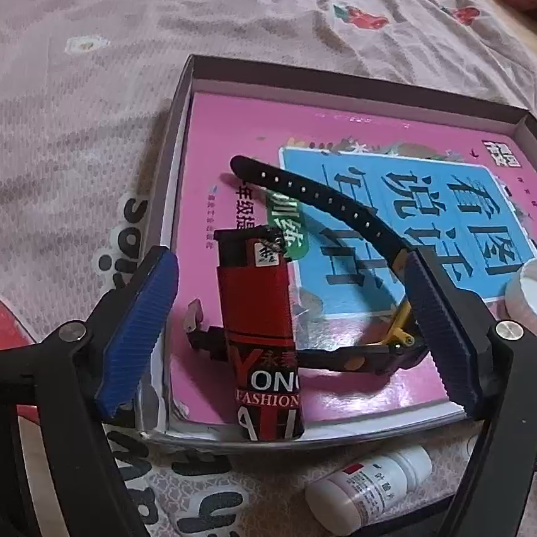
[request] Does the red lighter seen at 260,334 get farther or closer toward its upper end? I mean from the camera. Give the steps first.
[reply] Ends: upper 250,226; lower 273,440
Axis, lower to upper (right, down, forward): (-0.09, -0.99, -0.13)
Result: closer
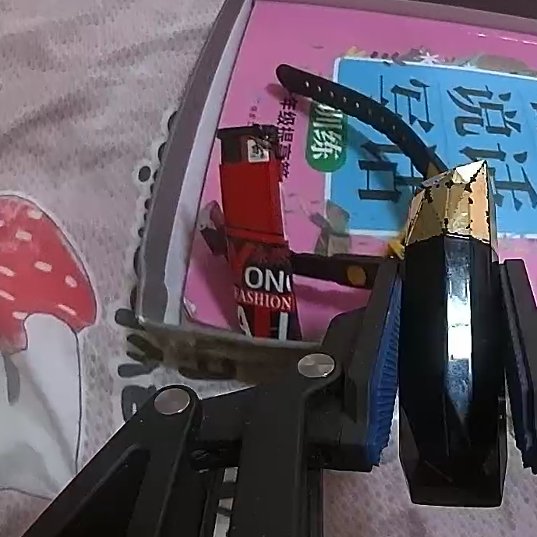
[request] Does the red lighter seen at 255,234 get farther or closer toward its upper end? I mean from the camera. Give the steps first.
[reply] Ends: upper 248,125; lower 270,342
Axis, lower to upper (right, down, forward): (-0.10, -0.97, -0.20)
Result: closer
